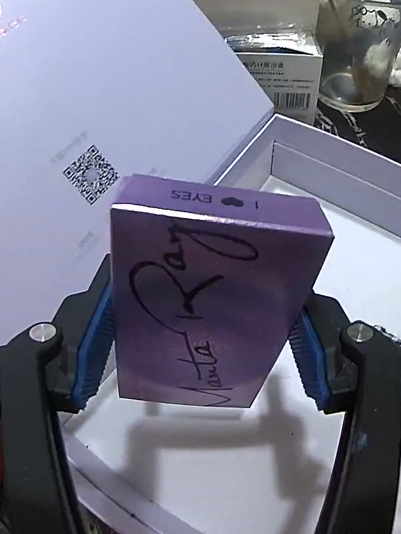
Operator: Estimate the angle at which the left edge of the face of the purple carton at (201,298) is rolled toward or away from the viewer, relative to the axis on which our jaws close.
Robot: 2 degrees away.
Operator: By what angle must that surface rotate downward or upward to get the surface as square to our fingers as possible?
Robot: Turn it 9 degrees up.
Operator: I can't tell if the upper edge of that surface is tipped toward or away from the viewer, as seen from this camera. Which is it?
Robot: Toward.
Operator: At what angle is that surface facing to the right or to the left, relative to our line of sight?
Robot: 2 degrees left.
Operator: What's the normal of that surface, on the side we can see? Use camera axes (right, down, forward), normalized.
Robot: (-0.02, 0.64, -0.77)
